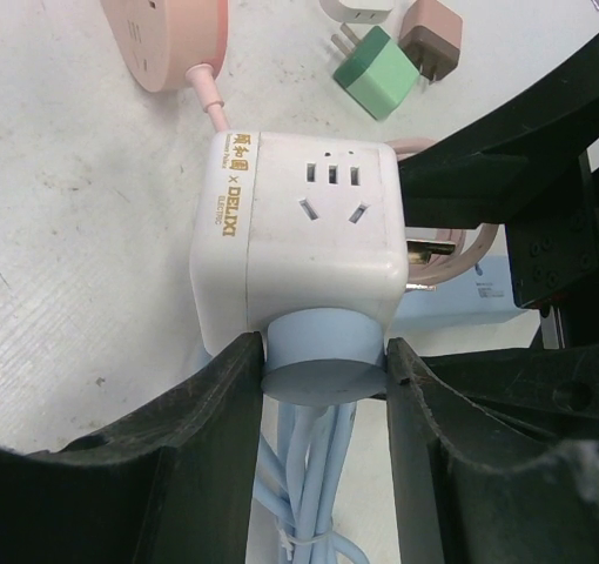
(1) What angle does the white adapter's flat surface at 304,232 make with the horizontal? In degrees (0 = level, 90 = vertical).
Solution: 29 degrees
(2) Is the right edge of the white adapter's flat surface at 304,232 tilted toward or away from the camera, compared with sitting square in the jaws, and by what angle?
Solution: 8 degrees away
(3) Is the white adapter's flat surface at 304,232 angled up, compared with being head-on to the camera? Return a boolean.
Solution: True
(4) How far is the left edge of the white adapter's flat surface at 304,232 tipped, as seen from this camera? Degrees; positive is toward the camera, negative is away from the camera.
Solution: 5
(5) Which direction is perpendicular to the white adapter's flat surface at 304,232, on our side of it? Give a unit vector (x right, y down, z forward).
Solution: [0.06, -0.51, -0.86]
